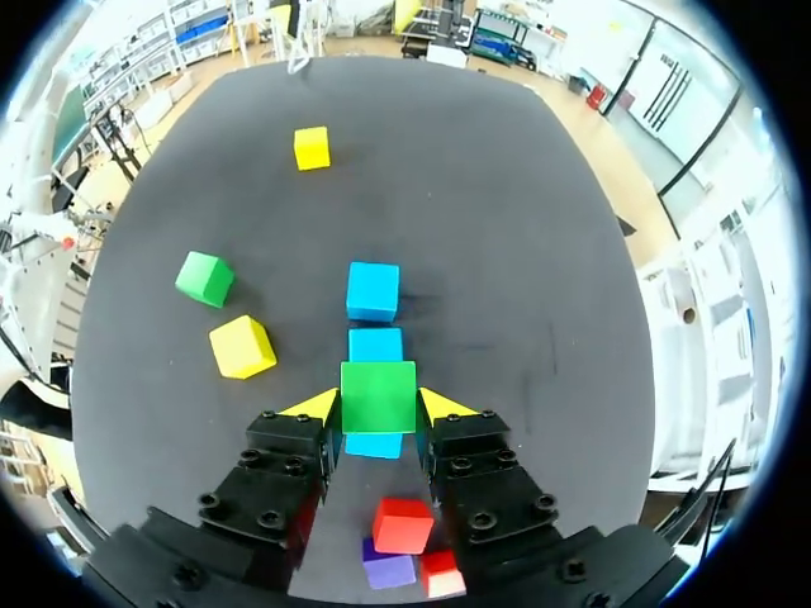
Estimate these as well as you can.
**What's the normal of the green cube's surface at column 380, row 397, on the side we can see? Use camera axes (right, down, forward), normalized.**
(0.09, -0.47, -0.88)

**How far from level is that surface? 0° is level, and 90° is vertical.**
10 degrees.

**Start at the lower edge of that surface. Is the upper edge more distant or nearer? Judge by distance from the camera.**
More distant.

